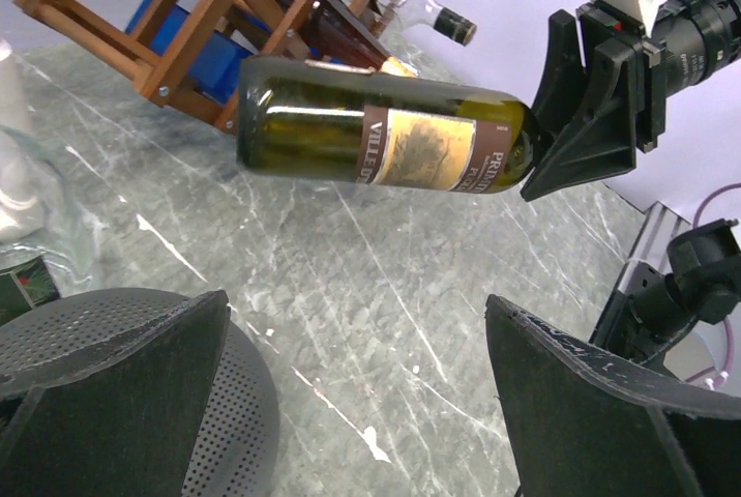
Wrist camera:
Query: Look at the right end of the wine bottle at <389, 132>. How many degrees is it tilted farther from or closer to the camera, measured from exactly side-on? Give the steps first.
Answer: Ends: right <540, 155>; left <237, 111>
Axis, left to right (right, down, forward): (0.97, 0.07, 0.25)
Result: Farther from the camera by 17 deg.
